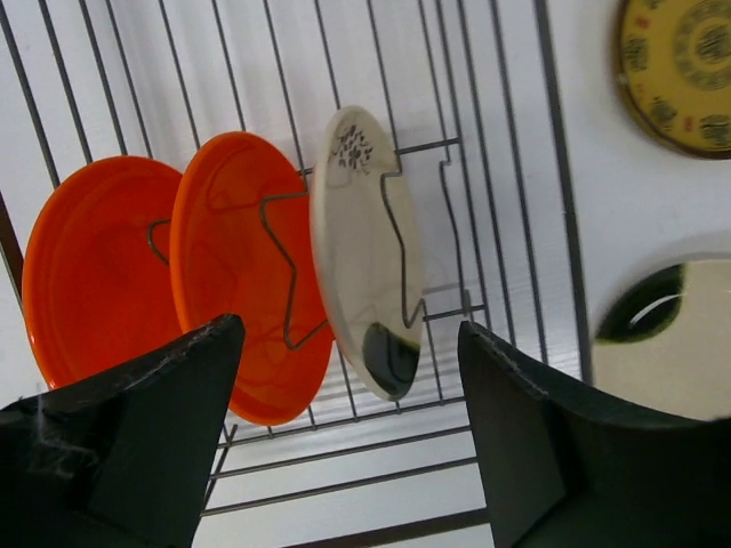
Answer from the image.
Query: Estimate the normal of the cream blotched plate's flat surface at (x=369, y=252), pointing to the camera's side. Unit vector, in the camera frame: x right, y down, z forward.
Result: [0.91, -0.15, -0.38]
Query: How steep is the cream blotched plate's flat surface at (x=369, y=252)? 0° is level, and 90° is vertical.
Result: 68 deg
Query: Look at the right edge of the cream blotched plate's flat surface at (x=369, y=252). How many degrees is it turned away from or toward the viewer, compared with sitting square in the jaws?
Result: Away by 66 deg
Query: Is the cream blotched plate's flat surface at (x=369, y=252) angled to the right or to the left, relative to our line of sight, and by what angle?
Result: Right by 68 deg
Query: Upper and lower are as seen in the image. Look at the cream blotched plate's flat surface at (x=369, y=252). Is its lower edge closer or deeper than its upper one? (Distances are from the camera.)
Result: Closer
